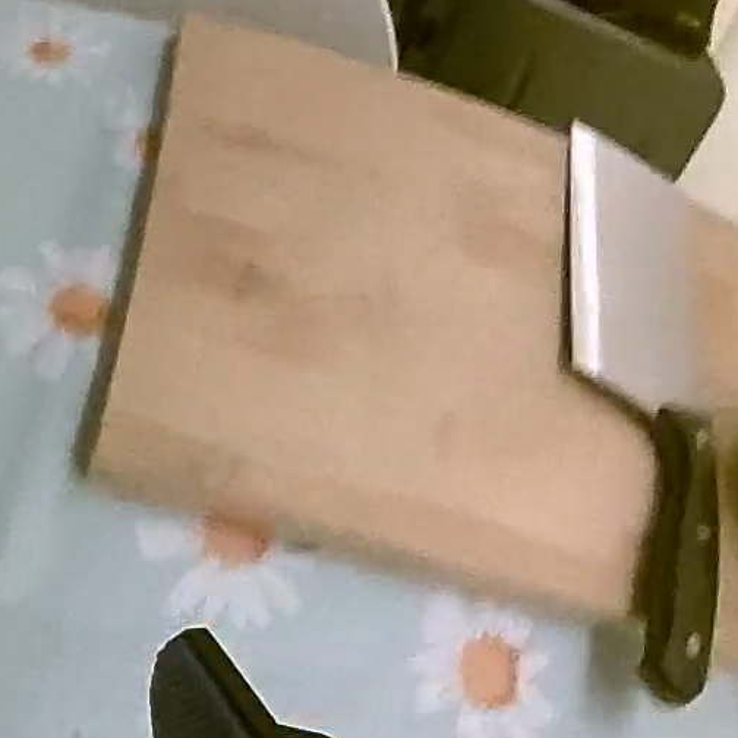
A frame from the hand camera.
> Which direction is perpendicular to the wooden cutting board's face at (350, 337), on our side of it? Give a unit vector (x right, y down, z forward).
(0.39, -0.54, -0.75)
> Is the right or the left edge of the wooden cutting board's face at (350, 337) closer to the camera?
Left
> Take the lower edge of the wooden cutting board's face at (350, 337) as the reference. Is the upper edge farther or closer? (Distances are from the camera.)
Farther
